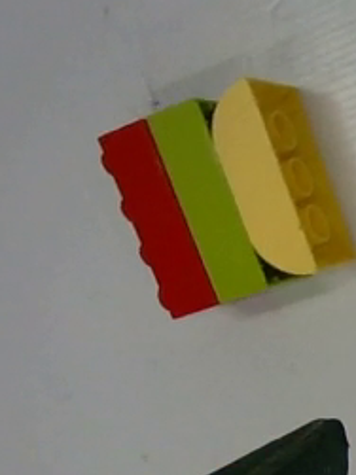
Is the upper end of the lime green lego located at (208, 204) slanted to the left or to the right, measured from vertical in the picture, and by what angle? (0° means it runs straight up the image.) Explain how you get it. Ends: upper (171, 105); lower (243, 296)
Result: To the left by 21°
